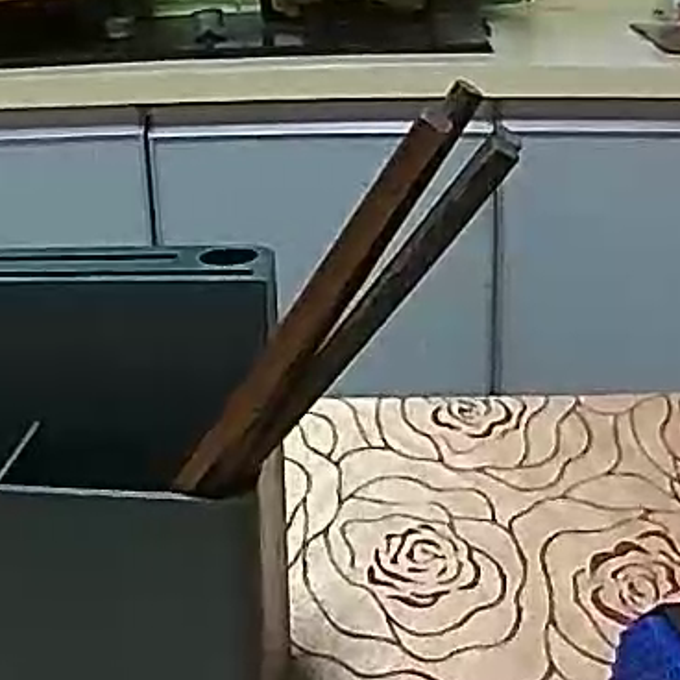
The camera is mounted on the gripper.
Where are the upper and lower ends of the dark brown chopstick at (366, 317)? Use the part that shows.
(513, 136) and (214, 494)
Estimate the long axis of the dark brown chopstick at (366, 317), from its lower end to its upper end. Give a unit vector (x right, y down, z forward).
(0.52, -0.62, -0.58)
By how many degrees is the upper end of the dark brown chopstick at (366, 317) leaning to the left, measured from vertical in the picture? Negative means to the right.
-40
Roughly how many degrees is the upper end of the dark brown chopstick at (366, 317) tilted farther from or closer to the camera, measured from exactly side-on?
36 degrees closer to the camera
